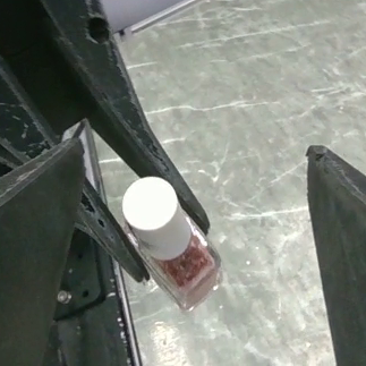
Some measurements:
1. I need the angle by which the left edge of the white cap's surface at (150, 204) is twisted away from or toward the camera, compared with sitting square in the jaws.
away by 5 degrees
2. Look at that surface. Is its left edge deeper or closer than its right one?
deeper
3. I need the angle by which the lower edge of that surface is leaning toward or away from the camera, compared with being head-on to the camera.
toward by 19 degrees
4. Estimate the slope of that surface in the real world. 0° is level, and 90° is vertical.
13 degrees
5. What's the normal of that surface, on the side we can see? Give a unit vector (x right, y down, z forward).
[-0.15, -0.35, -0.92]
